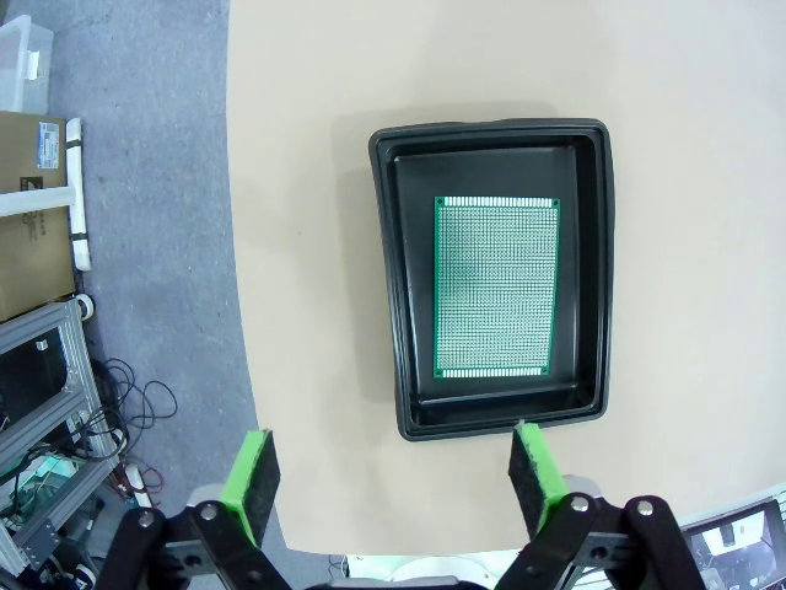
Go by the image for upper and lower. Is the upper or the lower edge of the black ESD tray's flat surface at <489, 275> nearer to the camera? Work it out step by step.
Normal (right, down, forward): (-0.04, 0.26, -0.96)
Result: the upper edge

